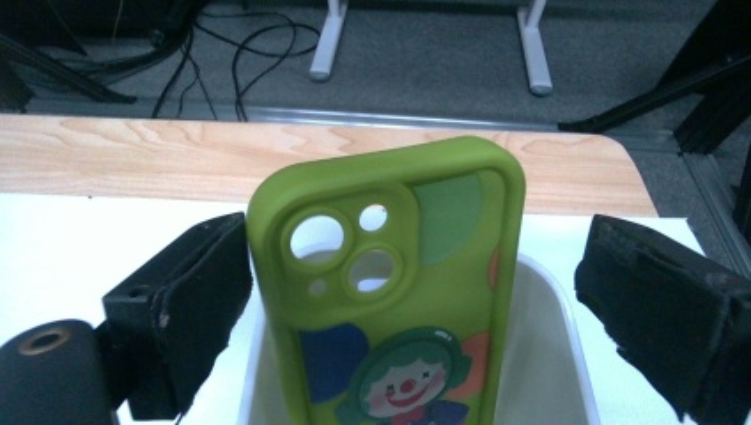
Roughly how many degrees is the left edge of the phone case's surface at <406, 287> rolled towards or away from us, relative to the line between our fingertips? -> Towards by 13°.
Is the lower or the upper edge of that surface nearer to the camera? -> Upper.
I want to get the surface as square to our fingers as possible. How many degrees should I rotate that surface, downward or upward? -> Turn it up by 5°.
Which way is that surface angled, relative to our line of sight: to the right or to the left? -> Right.
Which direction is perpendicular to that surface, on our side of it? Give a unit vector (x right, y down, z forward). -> (0.23, 0.38, -0.90)
